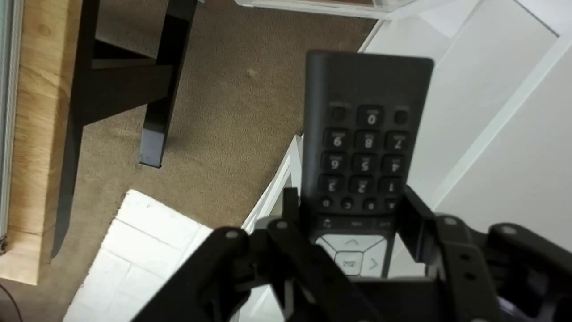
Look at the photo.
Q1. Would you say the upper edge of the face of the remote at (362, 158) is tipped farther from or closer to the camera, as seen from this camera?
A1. closer to the camera

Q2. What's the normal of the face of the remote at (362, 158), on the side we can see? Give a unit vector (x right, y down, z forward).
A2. x=0.05, y=0.33, z=-0.94

